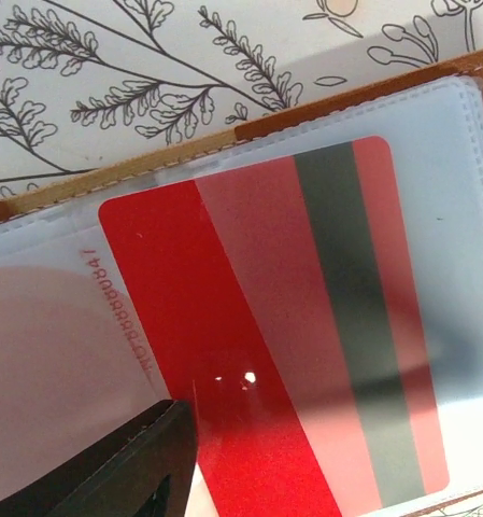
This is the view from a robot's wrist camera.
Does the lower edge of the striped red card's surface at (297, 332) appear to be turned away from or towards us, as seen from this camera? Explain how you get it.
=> Normal (right, down, forward): (-0.08, 0.28, -0.96)
Result: away from us
